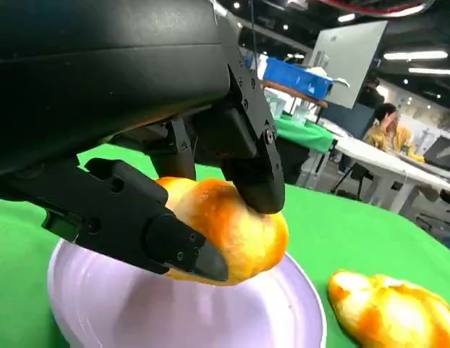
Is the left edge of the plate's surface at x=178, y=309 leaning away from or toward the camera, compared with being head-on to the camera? toward
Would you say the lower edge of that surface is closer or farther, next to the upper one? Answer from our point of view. closer
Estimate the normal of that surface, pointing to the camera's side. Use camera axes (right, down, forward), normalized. x=0.29, y=-0.90, z=-0.32
